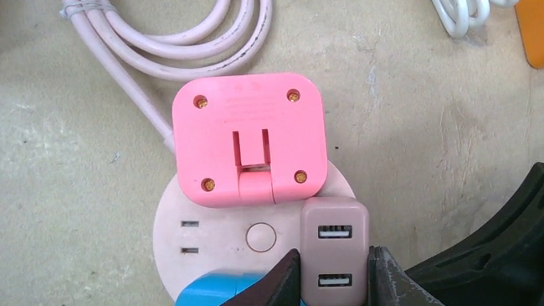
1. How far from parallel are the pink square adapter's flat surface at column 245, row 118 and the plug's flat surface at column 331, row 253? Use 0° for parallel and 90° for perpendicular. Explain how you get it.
Normal (right, down, forward): (-0.20, -0.14, -0.97)
Other normal: (-0.19, -0.05, -0.98)
Result: 5 degrees
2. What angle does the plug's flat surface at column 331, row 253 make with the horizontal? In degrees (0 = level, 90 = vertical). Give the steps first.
Normal (right, down, forward): (-0.19, -0.05, -0.98)
Up: (0.01, -0.16, -0.99)
Result: 13 degrees
